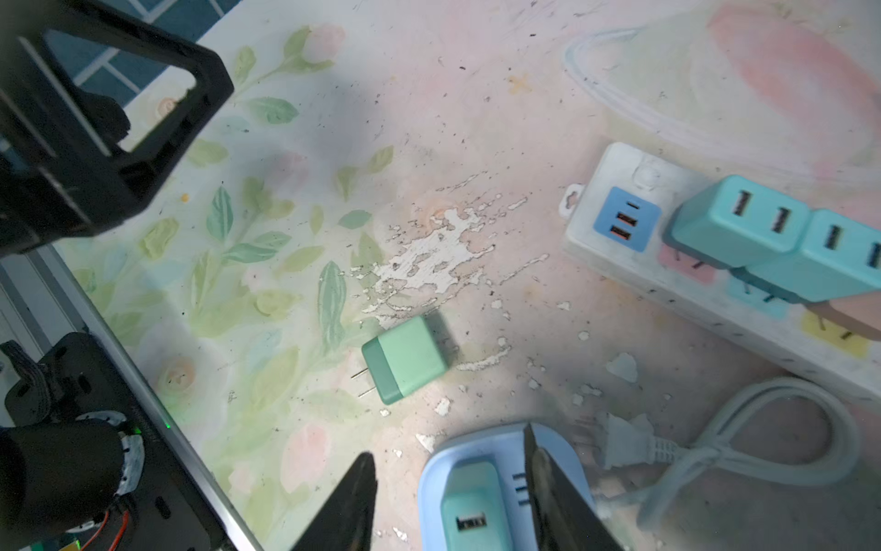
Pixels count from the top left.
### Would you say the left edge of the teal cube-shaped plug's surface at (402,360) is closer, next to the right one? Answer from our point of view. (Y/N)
N

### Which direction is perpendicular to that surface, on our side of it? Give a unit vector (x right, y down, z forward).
[-0.10, -0.26, -0.96]

